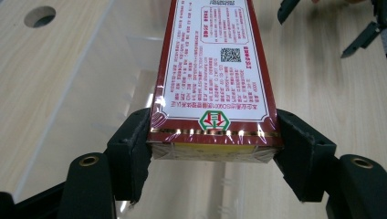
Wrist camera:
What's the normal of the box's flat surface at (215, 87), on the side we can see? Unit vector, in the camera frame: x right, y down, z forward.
[0.01, -0.47, -0.88]
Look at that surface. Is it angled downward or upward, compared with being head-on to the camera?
up
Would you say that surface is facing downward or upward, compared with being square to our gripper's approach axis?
up
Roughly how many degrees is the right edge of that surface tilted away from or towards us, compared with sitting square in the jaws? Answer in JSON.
{"direction": "none", "degrees": 0}
